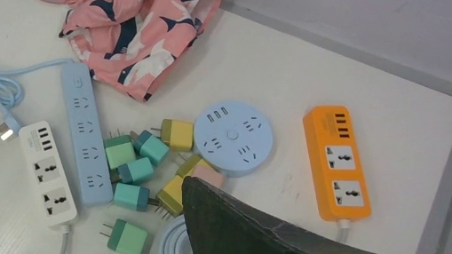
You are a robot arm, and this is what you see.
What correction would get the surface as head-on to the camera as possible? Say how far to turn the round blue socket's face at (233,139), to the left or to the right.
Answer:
turn it 15 degrees to the left
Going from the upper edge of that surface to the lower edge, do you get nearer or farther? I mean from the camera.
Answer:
nearer
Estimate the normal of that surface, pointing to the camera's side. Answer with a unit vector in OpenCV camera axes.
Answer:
x=0.23, y=-0.40, z=-0.89
